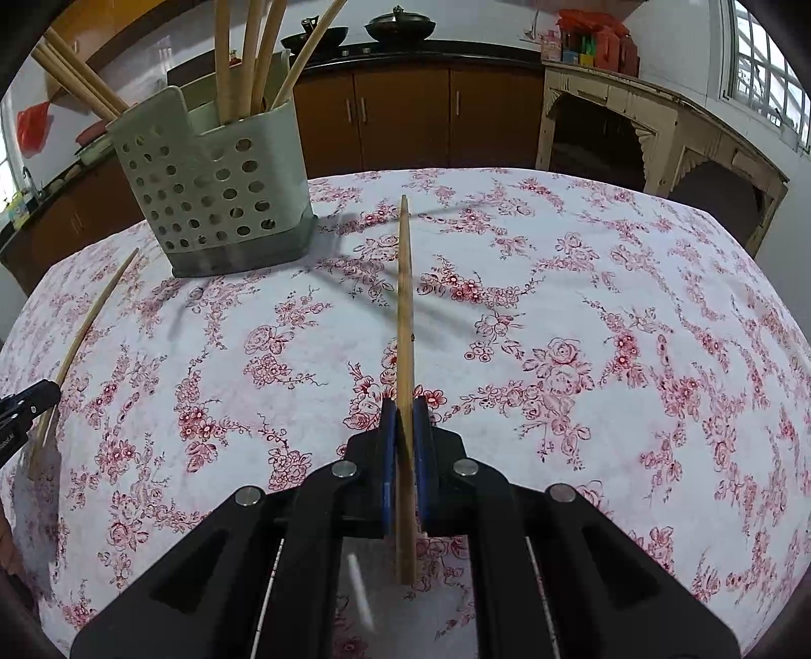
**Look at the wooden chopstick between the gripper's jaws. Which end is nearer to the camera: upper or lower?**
Lower.

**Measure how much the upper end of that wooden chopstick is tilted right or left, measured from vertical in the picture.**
0 deg.

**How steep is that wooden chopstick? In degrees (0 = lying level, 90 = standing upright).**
0 deg.

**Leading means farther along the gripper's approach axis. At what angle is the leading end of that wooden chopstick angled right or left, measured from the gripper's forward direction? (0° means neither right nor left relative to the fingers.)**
0 deg.

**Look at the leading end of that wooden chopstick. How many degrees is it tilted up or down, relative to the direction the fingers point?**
35 deg up.

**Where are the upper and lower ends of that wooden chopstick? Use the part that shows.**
(404, 194) and (406, 584)

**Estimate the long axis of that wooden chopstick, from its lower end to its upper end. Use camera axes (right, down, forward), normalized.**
x=0.00, y=-0.77, z=0.64

